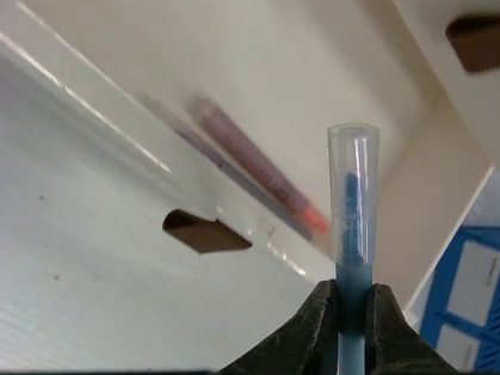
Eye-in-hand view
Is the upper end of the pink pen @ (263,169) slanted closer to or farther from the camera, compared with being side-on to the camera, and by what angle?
closer by 26 degrees
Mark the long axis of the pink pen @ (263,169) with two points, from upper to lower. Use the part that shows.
(196,101) and (324,231)
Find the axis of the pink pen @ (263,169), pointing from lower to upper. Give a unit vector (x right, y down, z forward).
x=-0.65, y=-0.63, z=-0.44
